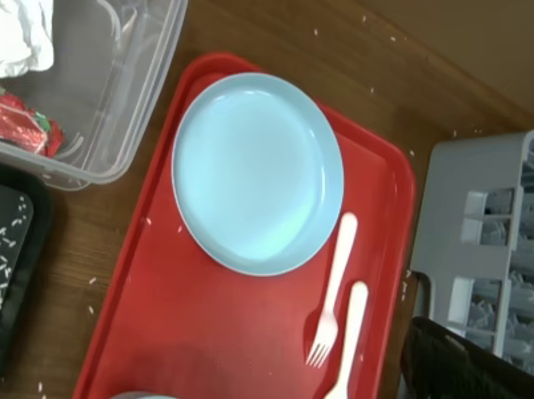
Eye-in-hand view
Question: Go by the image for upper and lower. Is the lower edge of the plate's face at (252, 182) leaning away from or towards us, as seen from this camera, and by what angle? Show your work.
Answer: Normal (right, down, forward): x=0.54, y=-0.04, z=-0.84
Result: towards by 5 deg

